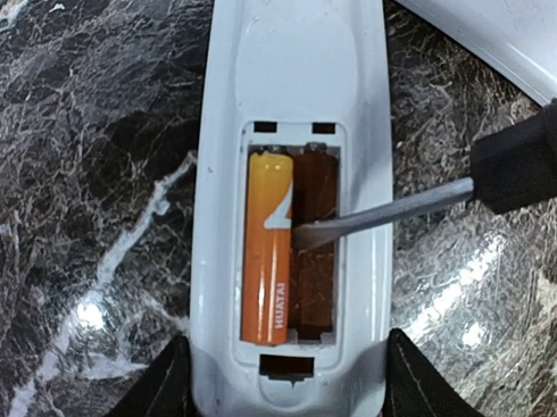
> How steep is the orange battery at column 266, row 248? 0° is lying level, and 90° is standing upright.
3°.
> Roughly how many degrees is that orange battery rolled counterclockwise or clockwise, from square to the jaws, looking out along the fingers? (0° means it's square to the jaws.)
CW by 3°.
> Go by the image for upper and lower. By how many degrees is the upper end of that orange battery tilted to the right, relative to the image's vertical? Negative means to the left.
2
